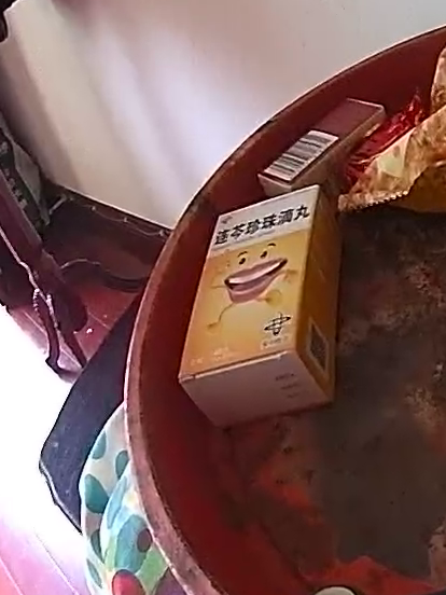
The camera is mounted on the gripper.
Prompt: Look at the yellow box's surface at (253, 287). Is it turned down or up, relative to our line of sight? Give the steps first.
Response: Normal (right, down, forward): x=-0.49, y=-0.66, z=-0.56
Result: Up

